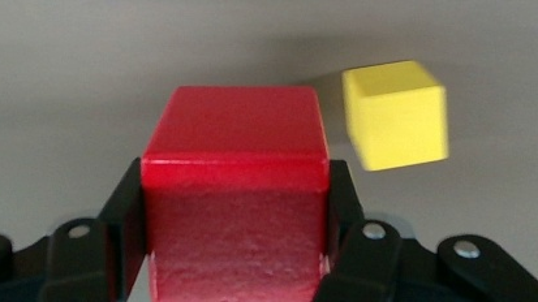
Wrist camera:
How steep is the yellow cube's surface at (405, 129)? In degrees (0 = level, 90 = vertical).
4 degrees
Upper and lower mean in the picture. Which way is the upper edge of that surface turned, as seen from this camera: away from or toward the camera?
toward
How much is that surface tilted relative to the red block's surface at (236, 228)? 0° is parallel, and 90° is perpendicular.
4 degrees
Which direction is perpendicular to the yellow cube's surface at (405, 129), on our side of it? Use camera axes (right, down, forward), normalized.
(0.04, 0.47, -0.88)
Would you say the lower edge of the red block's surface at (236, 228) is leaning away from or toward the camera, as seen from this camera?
away
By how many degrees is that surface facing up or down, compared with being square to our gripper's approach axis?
6 degrees down
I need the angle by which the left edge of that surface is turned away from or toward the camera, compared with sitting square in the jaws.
2 degrees away
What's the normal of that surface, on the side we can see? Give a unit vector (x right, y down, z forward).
(-0.04, 0.48, -0.88)
